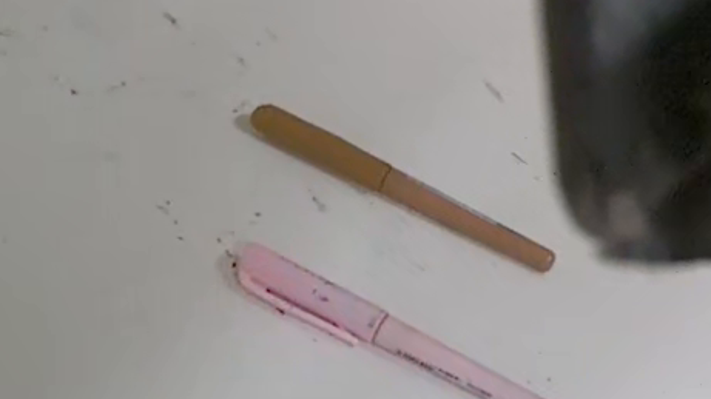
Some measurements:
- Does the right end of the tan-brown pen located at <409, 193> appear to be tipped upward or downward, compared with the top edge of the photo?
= down
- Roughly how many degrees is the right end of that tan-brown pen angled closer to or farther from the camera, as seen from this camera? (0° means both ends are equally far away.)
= closer by 8°
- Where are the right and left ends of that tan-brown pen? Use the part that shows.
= <552, 264> and <250, 114>
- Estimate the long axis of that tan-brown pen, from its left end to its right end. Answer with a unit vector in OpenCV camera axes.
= x=0.88, y=0.44, z=-0.17
